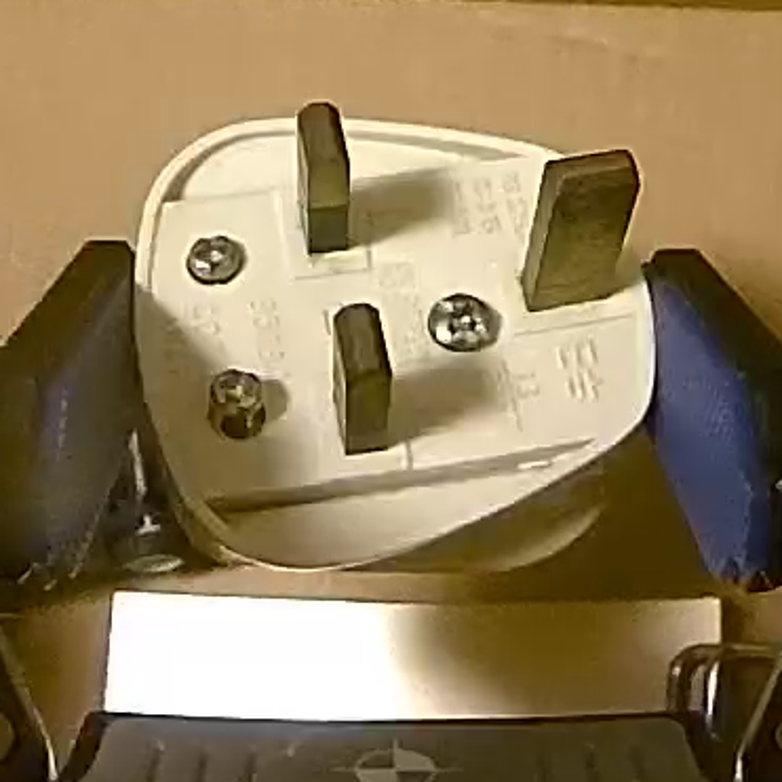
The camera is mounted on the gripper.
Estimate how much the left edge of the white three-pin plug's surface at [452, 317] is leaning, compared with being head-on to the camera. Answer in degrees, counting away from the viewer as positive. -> 0
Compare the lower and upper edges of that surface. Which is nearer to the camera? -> the lower edge
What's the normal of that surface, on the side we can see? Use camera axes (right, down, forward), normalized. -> [-0.04, -0.38, -0.92]
